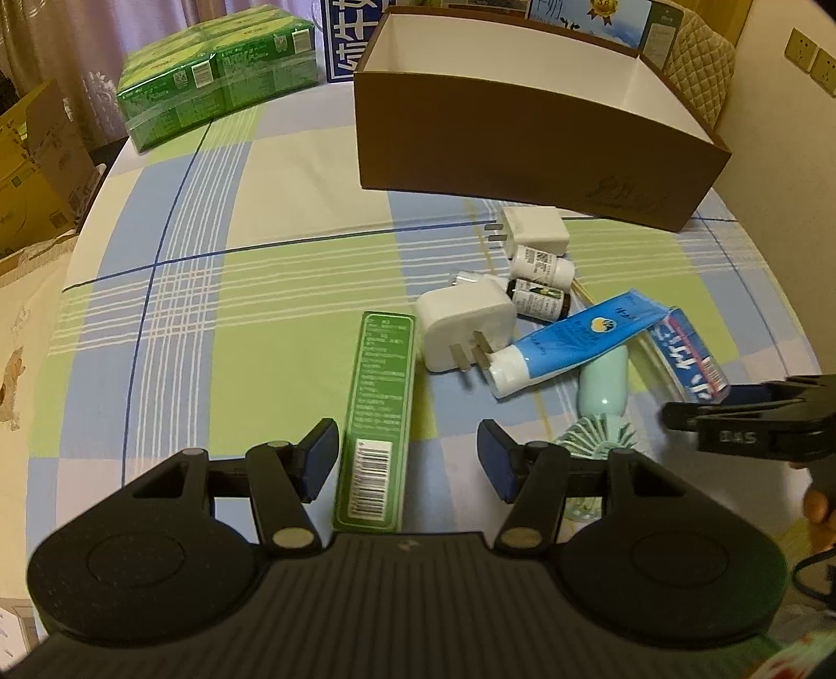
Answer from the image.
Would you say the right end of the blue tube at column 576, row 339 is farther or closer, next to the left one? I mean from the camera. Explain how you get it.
Ends: right column 663, row 295; left column 487, row 380
Axis, left to right (right, down, forward): (0.92, -0.35, 0.20)
Result: farther
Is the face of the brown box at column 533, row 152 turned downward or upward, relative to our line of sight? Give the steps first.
Normal (right, down, forward): (-0.06, 0.89, -0.46)
Result: downward
